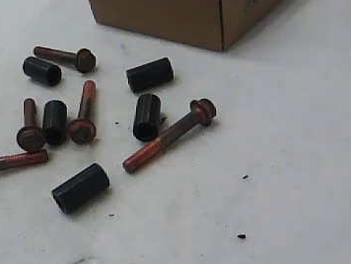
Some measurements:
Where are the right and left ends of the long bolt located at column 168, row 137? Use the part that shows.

column 212, row 103 and column 125, row 170

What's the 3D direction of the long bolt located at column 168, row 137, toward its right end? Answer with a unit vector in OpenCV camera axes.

x=0.73, y=-0.55, z=0.41

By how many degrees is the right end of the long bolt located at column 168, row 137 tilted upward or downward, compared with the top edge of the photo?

Upward by 37 degrees

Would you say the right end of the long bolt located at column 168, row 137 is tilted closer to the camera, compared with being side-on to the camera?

Nope

